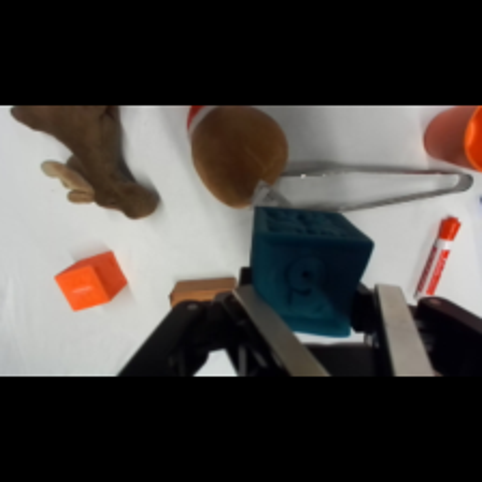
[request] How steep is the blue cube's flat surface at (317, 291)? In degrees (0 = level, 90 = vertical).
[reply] 2 degrees
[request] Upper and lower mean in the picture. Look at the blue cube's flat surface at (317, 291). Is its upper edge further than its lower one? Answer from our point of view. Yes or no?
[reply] No
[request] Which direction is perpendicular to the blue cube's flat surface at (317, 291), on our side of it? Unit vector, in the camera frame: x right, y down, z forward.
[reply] (-0.07, 0.31, -0.95)
